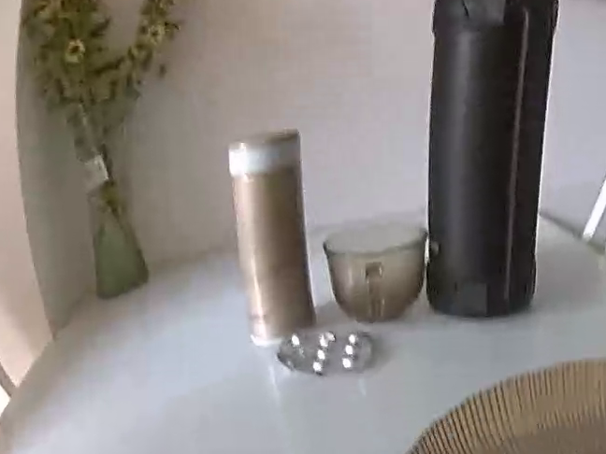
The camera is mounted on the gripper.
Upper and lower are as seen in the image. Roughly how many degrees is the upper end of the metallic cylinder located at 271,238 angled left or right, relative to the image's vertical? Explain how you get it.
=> Ends: upper 264,135; lower 285,340
Result: 6 degrees left
